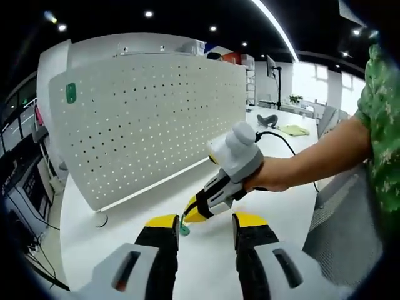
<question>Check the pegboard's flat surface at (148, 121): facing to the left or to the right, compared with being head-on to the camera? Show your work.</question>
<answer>Normal (right, down, forward): [0.67, 0.30, -0.68]
Result: Right</answer>
